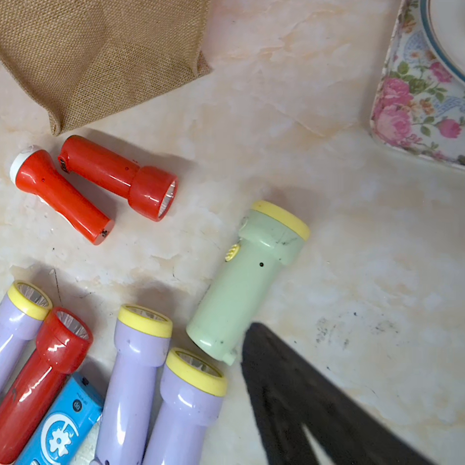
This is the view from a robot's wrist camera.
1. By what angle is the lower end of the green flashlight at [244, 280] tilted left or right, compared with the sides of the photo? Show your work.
Ends: lower [202, 350]; upper [286, 210]
Result: 31° left
